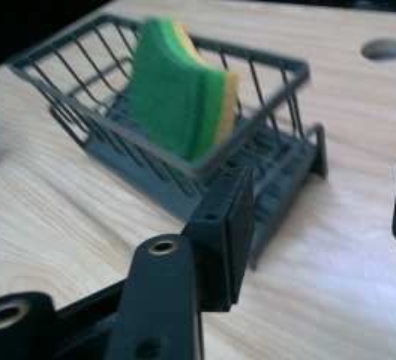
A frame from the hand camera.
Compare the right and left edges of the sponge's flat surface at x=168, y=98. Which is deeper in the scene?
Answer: The left edge.
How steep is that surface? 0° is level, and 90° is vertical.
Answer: 53 deg.
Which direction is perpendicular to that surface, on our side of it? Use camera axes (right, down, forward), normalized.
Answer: (-0.86, 0.10, -0.50)
